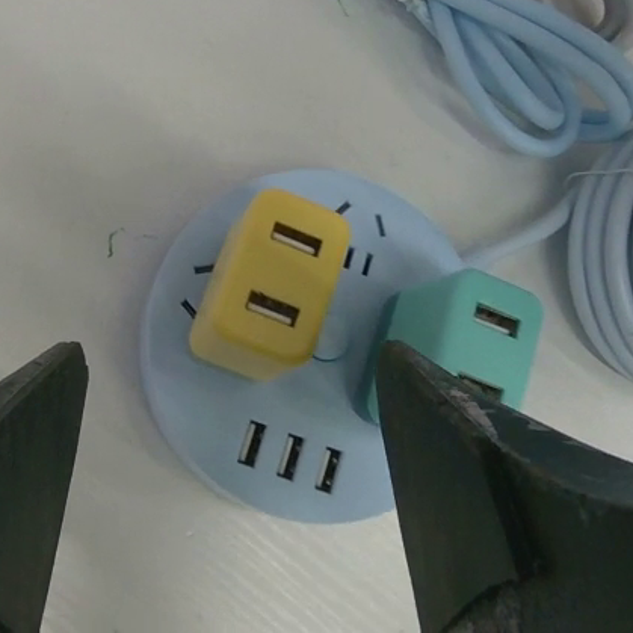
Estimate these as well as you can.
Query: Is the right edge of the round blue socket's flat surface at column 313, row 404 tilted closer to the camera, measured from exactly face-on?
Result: Nope
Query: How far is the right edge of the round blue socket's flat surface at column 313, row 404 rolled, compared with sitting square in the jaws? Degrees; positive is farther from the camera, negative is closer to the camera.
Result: 8
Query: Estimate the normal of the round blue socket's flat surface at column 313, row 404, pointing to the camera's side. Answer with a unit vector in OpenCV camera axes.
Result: x=0.26, y=-0.15, z=-0.96
